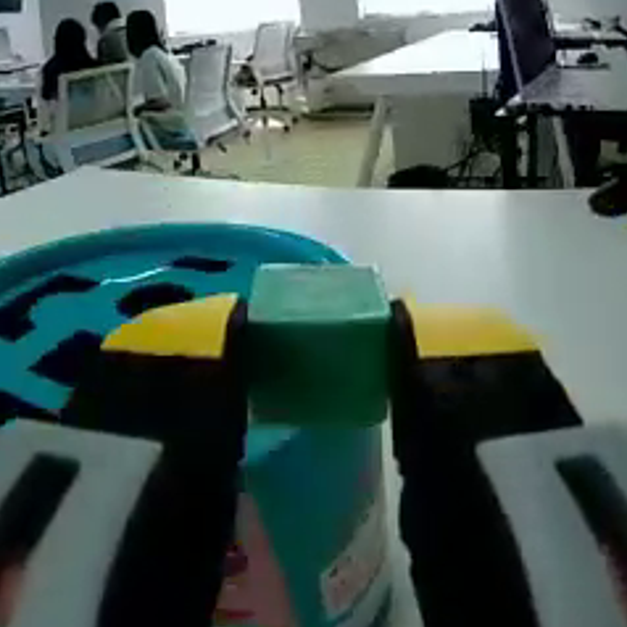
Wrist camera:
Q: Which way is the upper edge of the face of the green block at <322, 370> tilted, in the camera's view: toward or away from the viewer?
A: toward
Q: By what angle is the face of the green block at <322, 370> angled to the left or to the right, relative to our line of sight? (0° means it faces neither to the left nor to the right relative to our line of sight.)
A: left by 6 degrees
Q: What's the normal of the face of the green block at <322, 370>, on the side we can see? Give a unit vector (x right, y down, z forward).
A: (-0.11, 0.39, -0.91)
